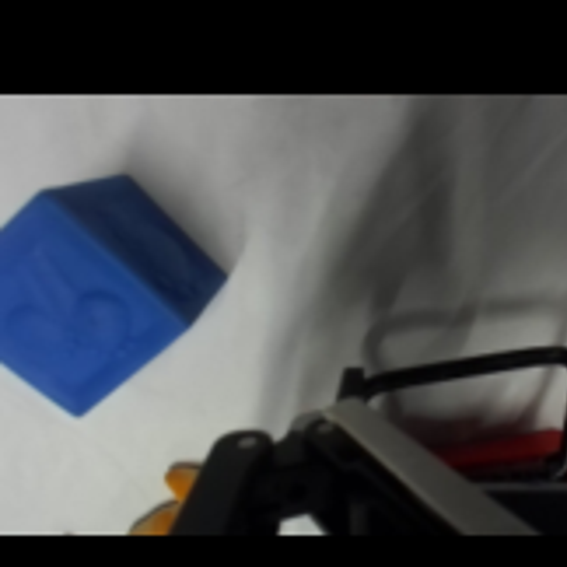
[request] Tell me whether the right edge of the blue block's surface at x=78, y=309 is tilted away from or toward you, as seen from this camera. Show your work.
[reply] Normal (right, down, forward): [-0.17, 0.29, -0.94]
Result: toward
